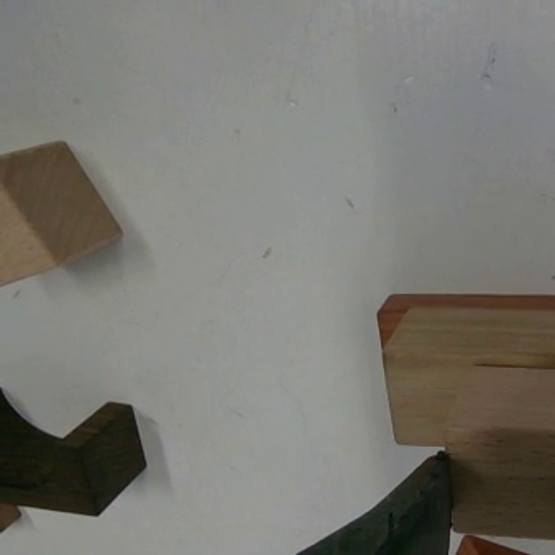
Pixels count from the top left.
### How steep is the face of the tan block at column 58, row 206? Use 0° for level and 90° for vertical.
90°

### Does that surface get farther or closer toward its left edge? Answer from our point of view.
Closer

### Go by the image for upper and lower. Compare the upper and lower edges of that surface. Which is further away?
Upper

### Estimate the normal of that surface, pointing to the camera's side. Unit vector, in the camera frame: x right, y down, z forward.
(0.82, -0.26, -0.51)

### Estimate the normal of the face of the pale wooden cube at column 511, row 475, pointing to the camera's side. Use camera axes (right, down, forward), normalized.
(-0.42, 0.33, -0.85)

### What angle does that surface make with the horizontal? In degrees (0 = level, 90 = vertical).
3°

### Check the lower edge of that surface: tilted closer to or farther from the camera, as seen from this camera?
Farther

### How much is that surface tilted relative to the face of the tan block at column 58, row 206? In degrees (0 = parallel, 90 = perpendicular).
90°

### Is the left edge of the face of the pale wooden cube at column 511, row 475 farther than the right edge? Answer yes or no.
Yes

